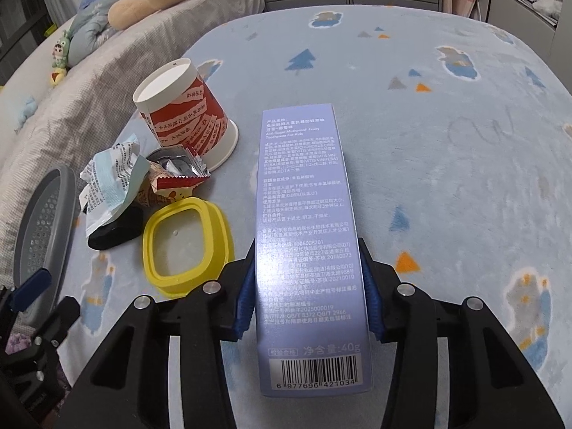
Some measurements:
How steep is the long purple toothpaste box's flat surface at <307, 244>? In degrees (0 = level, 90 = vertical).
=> 4 degrees
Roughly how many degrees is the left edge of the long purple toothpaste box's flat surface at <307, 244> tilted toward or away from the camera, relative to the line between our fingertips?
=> away by 4 degrees
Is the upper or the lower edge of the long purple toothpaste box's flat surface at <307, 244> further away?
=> upper
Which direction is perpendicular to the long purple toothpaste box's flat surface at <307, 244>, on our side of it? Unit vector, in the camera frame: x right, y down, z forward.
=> (-0.16, -0.41, -0.90)
